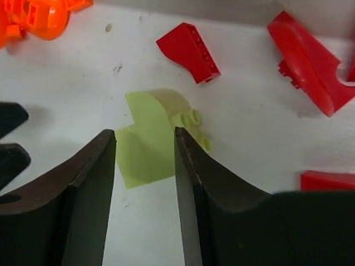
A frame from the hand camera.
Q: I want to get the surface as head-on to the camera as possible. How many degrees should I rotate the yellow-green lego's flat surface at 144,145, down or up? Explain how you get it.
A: Normal (right, down, forward): (-0.39, 0.13, -0.91)
Result: Turn it 11° up.
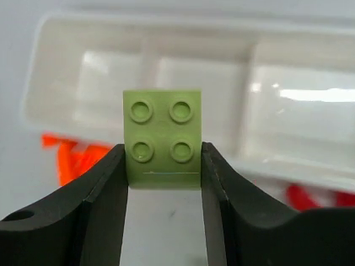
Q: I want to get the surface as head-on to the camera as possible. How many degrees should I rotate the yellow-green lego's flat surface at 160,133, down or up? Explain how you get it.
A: Normal (right, down, forward): (-0.02, 0.15, -0.99)
Result: Turn it 9° up.
